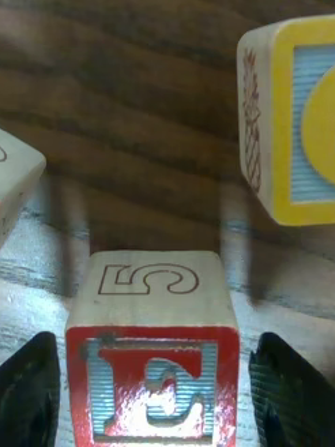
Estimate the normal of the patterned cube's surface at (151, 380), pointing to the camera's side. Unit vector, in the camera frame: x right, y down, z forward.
[-0.01, 0.35, -0.94]
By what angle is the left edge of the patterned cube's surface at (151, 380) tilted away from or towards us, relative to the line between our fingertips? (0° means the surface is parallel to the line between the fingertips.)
Away by 2°
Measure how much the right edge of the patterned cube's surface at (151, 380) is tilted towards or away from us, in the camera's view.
Towards by 3°
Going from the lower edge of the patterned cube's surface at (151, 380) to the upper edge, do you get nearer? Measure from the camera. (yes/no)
Yes
